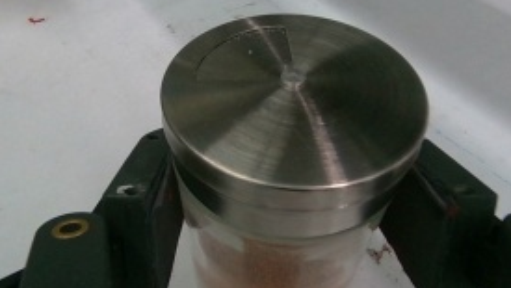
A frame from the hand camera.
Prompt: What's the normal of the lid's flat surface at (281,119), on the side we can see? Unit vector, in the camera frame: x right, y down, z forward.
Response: (0.03, -0.63, -0.77)

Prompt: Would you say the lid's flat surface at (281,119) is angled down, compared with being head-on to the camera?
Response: no

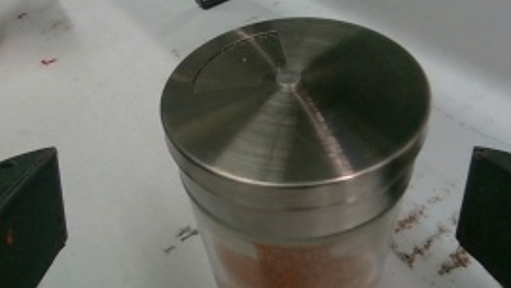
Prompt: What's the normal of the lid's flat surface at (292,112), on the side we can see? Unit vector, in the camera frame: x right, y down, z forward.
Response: (-0.09, -0.69, -0.72)

